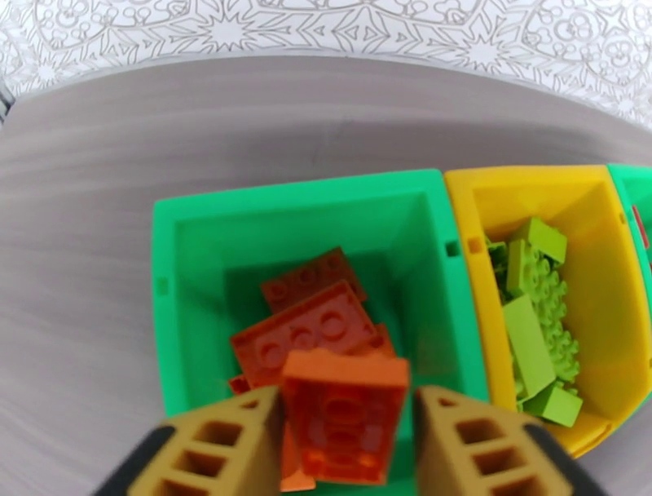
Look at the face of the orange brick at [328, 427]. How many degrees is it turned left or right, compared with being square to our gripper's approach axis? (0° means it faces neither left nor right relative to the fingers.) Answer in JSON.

{"direction": "left", "degrees": 4}

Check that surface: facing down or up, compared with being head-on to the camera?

Down

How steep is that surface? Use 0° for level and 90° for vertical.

39°

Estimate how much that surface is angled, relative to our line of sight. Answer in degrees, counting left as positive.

9

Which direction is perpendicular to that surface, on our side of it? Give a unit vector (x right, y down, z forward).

x=-0.11, y=0.37, z=-0.92

